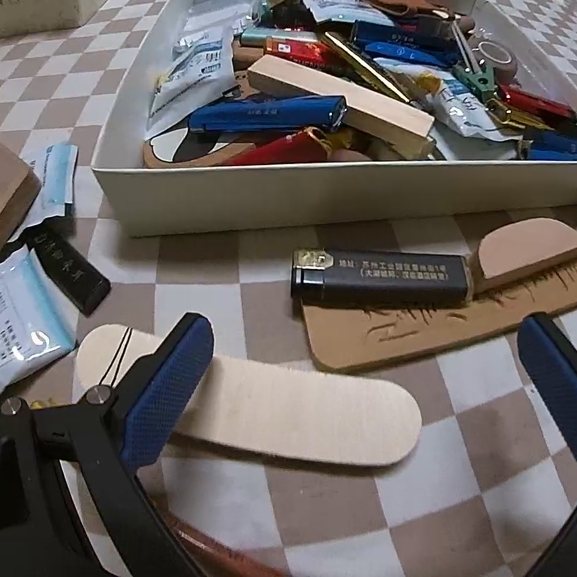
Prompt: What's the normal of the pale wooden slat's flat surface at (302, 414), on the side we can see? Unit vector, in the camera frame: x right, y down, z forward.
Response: (0.04, -0.43, -0.90)

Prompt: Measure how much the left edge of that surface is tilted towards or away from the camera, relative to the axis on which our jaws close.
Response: towards by 11 degrees

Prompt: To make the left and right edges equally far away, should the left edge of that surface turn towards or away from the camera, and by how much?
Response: turn it away from the camera by 3 degrees

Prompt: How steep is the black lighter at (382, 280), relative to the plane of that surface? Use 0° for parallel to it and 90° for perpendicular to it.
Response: 3 degrees

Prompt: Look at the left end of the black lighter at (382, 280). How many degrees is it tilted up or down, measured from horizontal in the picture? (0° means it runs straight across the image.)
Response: 0 degrees

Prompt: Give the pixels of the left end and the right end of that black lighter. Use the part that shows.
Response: (291, 278) and (472, 280)

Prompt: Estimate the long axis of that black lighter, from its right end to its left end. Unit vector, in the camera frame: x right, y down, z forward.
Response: (-1.00, -0.03, 0.03)

